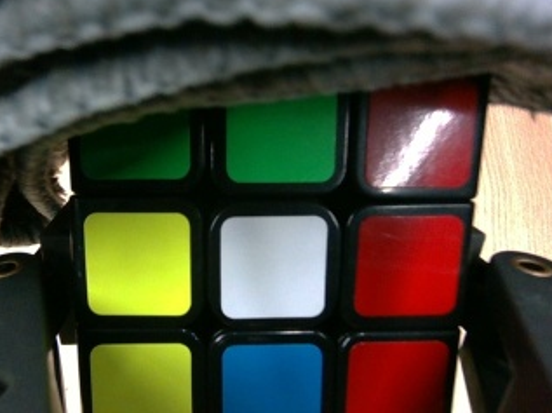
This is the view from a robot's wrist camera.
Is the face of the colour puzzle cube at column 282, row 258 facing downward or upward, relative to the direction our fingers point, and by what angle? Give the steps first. Normal (right, down, forward): [0.13, 0.15, -0.98]
Fingers: [-0.15, -0.31, 0.94]
Result: 10 degrees upward
